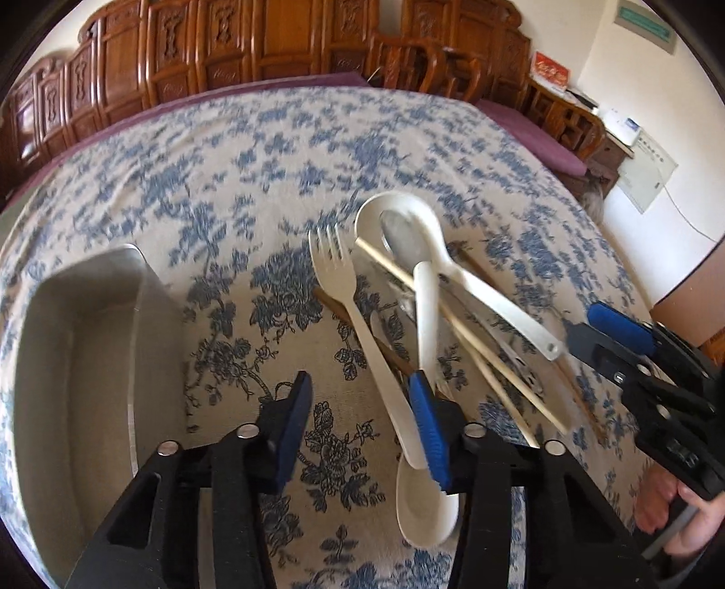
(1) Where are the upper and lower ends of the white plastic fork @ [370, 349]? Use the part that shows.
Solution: [316, 228] and [426, 468]
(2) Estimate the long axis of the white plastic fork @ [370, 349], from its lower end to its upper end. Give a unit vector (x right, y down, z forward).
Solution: [-0.37, -0.75, 0.54]
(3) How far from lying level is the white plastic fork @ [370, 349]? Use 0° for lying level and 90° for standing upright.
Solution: 5 degrees
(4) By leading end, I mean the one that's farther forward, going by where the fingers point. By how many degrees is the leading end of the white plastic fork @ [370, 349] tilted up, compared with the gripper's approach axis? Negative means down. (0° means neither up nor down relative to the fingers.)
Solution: 41
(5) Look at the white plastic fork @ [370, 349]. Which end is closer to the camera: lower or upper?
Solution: The lower end
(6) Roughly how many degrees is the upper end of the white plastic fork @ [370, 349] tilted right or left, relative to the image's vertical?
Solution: Left by 25 degrees
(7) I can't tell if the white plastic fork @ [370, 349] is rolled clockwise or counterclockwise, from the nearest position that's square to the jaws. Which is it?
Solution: Counterclockwise
